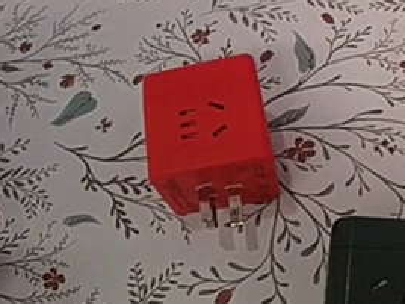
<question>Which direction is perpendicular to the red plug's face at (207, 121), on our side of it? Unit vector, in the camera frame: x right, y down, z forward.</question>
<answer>x=-0.19, y=-0.41, z=-0.89</answer>
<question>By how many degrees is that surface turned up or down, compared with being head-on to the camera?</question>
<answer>Up by 28 degrees</answer>
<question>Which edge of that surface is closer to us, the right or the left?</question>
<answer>Right</answer>
